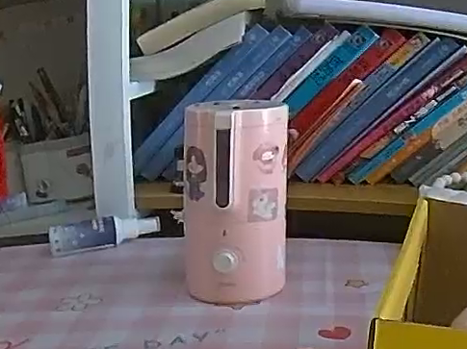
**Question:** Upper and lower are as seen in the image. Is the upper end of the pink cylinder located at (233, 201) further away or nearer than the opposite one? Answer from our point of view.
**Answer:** nearer

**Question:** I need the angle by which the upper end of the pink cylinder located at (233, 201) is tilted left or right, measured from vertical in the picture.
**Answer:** 2° left

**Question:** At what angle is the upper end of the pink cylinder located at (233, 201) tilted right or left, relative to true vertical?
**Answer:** 2° left

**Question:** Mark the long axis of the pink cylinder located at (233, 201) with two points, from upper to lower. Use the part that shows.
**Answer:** (230, 100) and (238, 303)

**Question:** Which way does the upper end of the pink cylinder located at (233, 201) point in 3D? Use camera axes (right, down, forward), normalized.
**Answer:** (-0.05, -0.98, -0.20)

